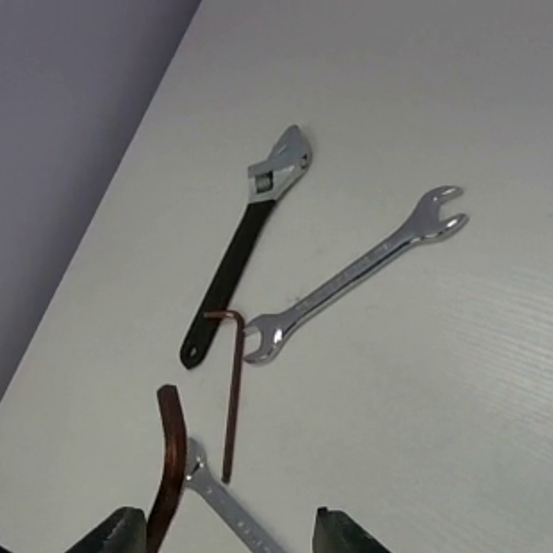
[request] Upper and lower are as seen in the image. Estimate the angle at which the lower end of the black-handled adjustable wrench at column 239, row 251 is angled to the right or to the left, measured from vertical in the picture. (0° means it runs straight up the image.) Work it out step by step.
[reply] Ends: lower column 184, row 366; upper column 298, row 127
Result: 26 degrees to the left
